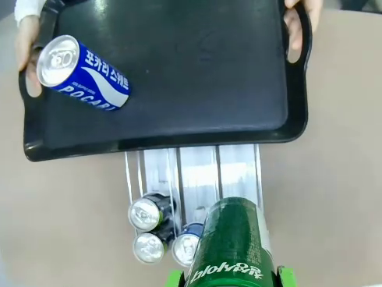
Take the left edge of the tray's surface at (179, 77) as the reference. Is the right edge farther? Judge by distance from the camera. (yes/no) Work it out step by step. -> Normal (right, down, forward): (-0.19, -0.08, -0.98)
Result: No
